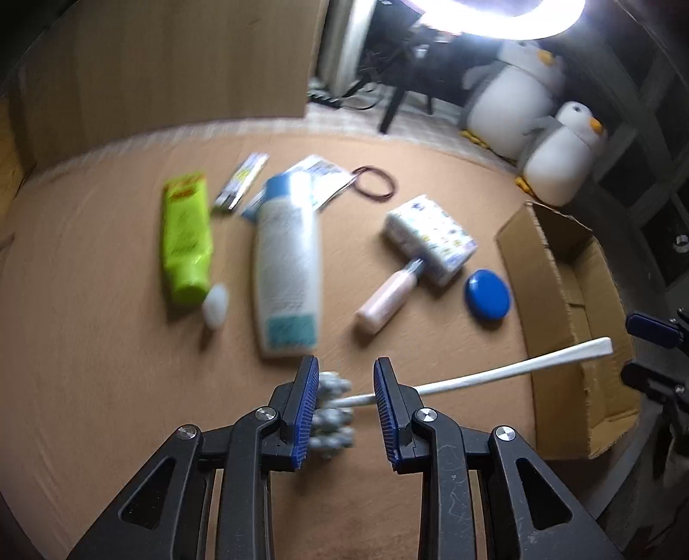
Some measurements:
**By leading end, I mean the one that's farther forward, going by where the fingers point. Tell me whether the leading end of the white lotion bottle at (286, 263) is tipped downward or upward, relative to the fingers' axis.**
up

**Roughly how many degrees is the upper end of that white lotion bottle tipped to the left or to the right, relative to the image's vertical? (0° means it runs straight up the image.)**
0°

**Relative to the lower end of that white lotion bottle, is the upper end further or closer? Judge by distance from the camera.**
further

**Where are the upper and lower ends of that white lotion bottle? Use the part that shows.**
(288, 171) and (289, 356)

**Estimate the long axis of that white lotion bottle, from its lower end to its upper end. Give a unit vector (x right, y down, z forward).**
x=-0.09, y=-0.93, z=0.36

